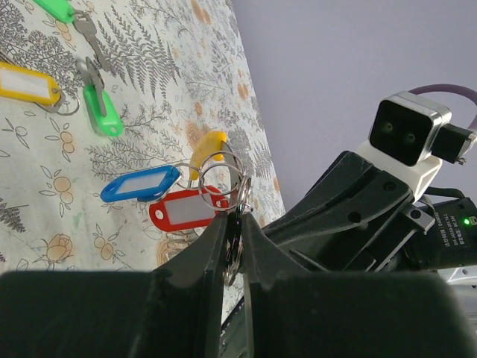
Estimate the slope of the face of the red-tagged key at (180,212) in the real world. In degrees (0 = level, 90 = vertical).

82 degrees

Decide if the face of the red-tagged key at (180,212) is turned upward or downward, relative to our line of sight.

down

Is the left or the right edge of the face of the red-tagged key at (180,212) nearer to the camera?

right

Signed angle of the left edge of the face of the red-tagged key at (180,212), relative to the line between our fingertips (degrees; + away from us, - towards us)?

11

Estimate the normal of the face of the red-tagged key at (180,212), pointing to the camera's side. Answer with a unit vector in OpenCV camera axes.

x=-0.19, y=0.21, z=-0.96

